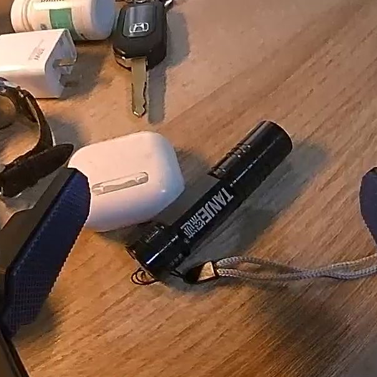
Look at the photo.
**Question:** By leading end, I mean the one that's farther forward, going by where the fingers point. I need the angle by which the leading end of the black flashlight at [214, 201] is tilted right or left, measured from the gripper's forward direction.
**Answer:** right by 43°

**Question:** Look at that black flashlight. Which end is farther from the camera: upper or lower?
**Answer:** upper

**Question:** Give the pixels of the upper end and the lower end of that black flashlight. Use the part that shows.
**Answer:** [280, 126] and [145, 272]

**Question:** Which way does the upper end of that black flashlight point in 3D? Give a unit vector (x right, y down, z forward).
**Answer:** [0.66, -0.69, 0.30]

